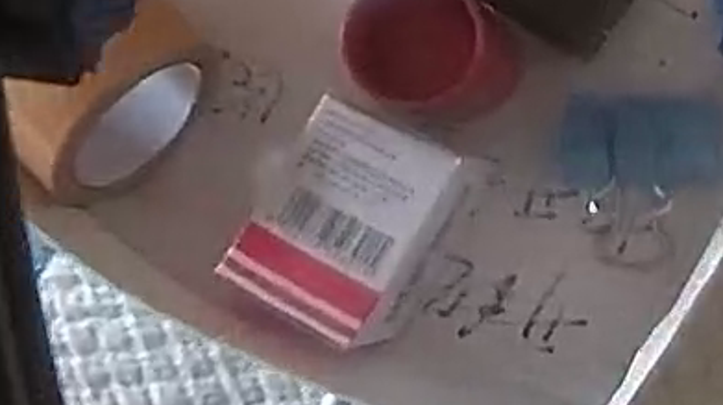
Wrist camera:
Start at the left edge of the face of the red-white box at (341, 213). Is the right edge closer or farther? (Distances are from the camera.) closer
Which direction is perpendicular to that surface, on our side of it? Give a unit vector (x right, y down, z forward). [-0.31, 0.00, -0.95]
